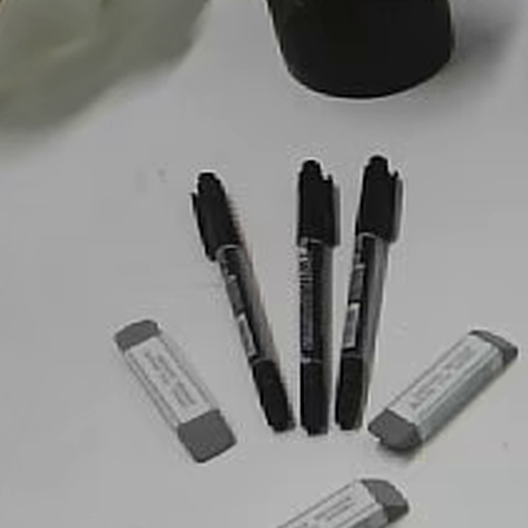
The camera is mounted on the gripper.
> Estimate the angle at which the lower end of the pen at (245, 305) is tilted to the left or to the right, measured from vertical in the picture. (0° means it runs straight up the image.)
18° to the right
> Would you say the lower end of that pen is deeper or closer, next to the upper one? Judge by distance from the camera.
Closer
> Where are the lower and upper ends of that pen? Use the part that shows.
(285, 429) and (202, 175)
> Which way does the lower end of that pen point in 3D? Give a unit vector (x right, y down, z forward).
(0.20, 0.64, -0.74)
